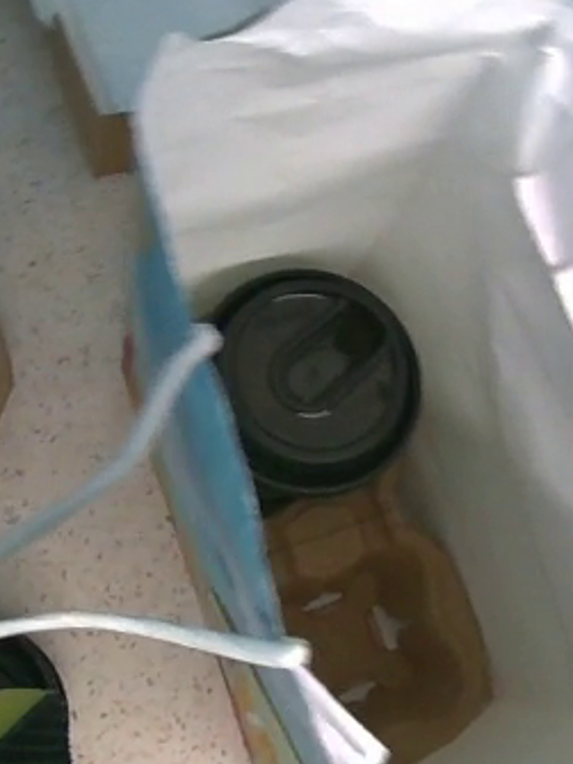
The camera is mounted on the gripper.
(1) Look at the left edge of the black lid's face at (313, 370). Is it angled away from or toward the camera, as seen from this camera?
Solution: toward
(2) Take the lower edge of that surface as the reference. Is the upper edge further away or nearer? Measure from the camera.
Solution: further away
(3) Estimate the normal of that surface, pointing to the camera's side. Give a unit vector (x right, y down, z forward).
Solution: (0.16, -0.23, -0.96)
